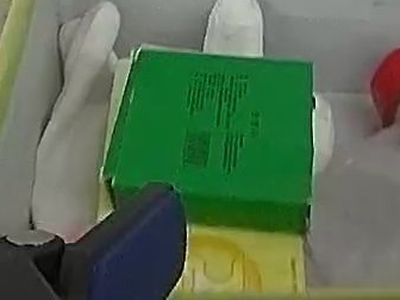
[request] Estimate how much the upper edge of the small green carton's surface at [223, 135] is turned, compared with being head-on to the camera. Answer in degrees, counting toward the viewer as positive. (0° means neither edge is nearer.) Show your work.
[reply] Normal (right, down, forward): [-0.01, -0.62, -0.78]
Result: -39
